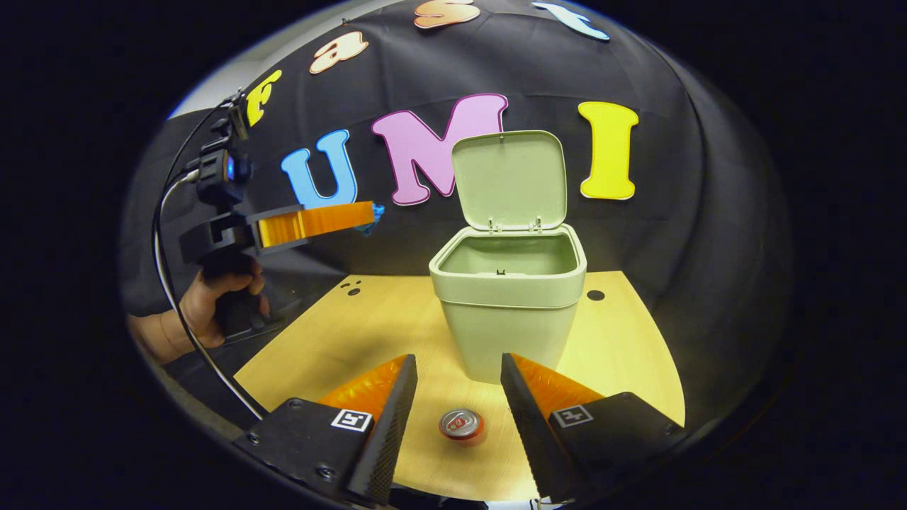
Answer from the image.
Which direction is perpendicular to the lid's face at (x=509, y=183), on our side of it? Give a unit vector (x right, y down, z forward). x=-0.35, y=0.49, z=-0.80
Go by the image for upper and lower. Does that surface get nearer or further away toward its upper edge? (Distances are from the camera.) nearer
